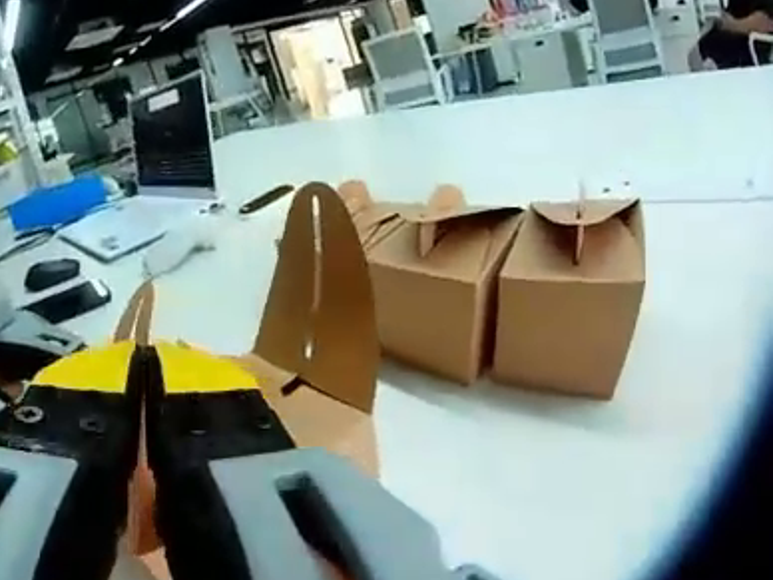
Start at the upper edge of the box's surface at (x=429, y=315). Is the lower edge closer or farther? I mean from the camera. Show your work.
Normal (right, down, forward): (-0.57, 0.48, -0.67)
Result: Farther
